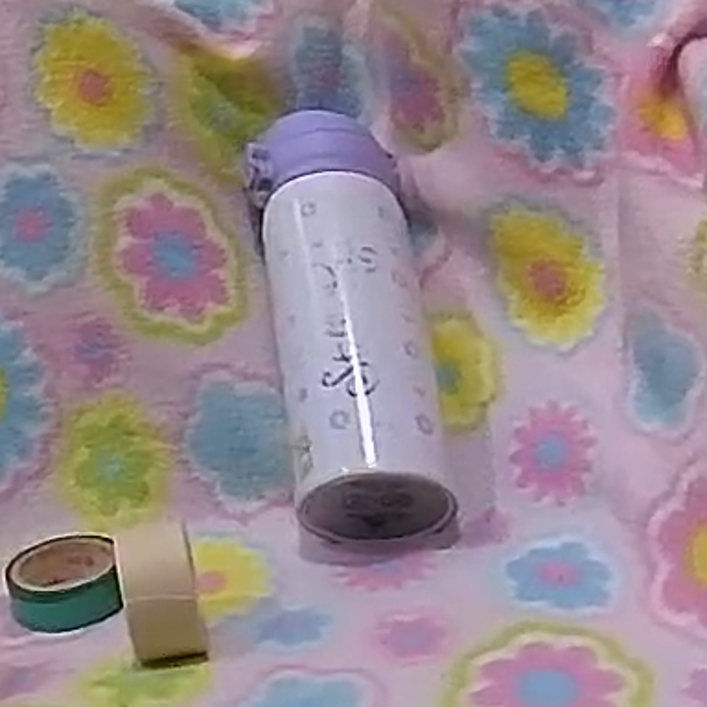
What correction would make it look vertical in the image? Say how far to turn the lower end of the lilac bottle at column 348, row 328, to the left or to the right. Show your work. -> Ends: lower column 383, row 548; upper column 302, row 111
Result: Turn it left by 10 degrees
